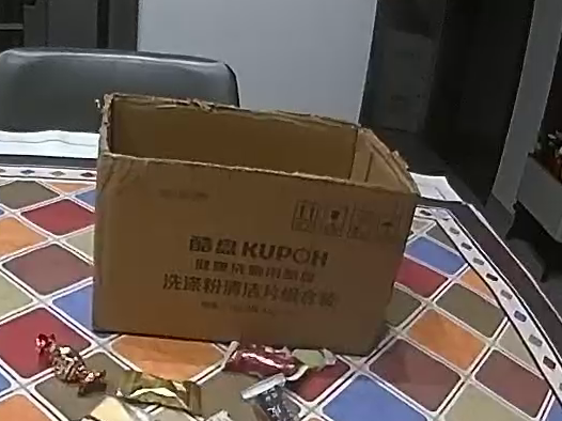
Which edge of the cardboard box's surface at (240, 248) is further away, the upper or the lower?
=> The lower edge.
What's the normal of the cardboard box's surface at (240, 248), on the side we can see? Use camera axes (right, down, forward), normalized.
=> (0.15, 0.46, -0.88)
